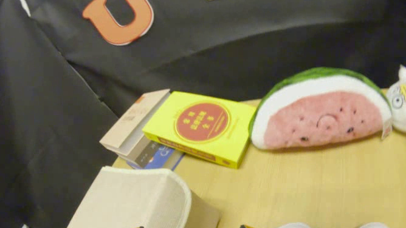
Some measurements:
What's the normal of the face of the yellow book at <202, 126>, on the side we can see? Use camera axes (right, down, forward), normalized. x=-0.21, y=-0.68, z=-0.71
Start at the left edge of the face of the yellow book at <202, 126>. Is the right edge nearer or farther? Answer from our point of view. Nearer.
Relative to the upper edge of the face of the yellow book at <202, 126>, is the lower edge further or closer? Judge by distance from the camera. Closer.
